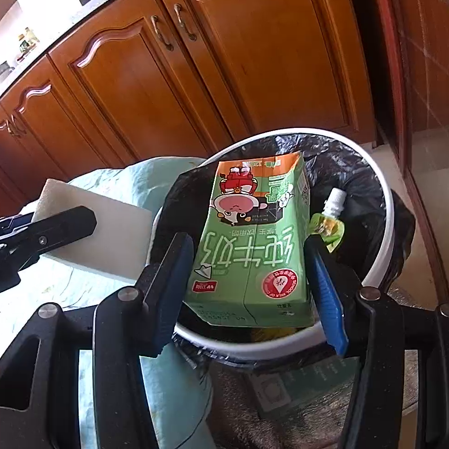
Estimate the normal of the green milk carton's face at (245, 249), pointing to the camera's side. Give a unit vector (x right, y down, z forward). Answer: [-0.29, -0.59, -0.75]
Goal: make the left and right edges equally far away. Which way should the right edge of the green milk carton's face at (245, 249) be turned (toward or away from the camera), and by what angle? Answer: turn it 16° away from the camera
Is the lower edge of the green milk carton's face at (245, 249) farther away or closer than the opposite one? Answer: closer
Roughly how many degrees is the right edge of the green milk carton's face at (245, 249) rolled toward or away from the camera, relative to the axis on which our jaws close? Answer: 14° toward the camera
